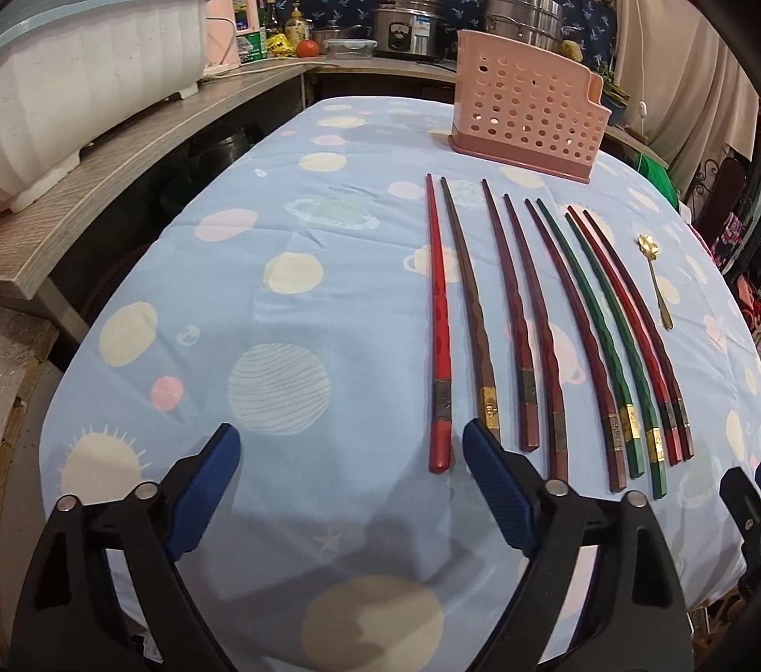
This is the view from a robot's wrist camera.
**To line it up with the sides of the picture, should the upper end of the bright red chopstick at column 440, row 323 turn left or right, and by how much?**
Turn it 2 deg right.

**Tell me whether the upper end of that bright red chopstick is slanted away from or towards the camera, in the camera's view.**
Away from the camera.

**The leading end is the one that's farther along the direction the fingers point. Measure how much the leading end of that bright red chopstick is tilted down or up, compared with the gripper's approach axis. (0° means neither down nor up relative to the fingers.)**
40 deg up.

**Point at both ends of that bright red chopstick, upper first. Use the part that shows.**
column 427, row 174 and column 439, row 473

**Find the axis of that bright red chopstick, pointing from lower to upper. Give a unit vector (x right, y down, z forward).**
x=0.09, y=-0.81, z=0.58

